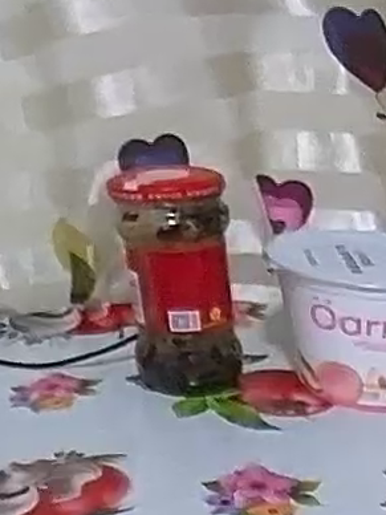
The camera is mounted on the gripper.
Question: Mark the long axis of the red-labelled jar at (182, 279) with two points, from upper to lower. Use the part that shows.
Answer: (167, 165) and (193, 394)

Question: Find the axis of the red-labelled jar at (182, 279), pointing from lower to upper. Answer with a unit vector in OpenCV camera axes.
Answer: x=-0.06, y=-0.95, z=-0.30

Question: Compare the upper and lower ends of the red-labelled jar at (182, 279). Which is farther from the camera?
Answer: the lower end

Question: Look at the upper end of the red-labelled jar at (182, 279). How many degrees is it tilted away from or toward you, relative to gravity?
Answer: toward me by 1°

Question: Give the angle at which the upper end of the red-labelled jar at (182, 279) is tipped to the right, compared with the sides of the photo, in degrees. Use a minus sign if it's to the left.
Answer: -7

